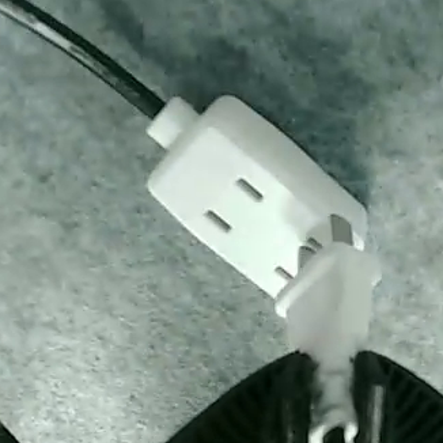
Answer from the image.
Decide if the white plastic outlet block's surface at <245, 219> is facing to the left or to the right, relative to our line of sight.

left

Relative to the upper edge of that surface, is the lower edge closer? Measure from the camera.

no

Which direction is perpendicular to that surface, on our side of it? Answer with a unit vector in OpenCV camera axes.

(-0.29, 0.45, -0.84)

